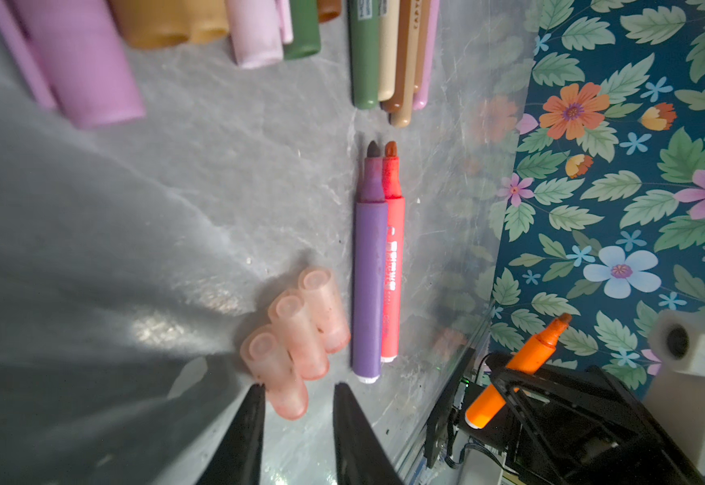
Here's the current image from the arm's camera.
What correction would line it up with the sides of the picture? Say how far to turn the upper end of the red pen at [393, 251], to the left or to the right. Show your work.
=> Ends: upper [394, 141]; lower [391, 363]
Result: Turn it 1 deg left
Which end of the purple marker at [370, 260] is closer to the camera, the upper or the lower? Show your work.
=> Ends: upper [375, 141]; lower [364, 383]
Axis, lower to upper (right, down, forward): [0.02, -0.97, -0.26]
Result: Upper
